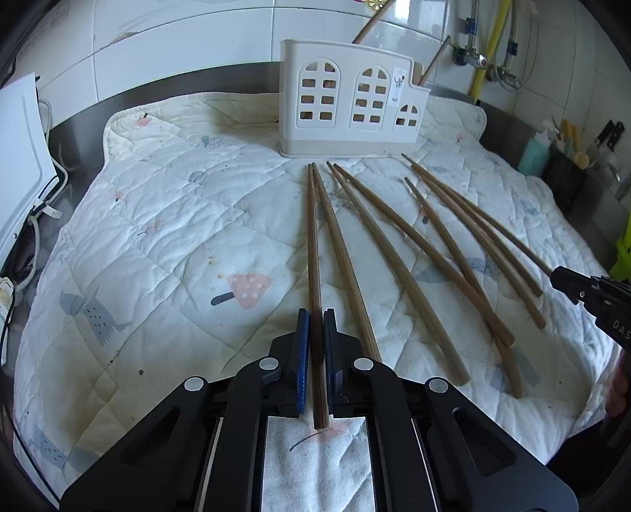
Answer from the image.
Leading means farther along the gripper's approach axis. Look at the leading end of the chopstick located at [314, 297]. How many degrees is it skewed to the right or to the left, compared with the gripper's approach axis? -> to the left by 2°
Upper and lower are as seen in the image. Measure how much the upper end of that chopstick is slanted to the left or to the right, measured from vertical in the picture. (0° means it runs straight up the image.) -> to the left by 2°
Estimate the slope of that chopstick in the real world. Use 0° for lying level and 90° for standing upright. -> 1°
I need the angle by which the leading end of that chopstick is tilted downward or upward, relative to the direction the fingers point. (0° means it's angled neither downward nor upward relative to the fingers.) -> upward by 31°
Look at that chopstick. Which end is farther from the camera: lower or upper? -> the upper end
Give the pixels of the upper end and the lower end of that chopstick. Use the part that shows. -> [310, 164] and [320, 429]
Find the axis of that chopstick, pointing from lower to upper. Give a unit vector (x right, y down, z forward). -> (-0.03, -0.73, 0.68)
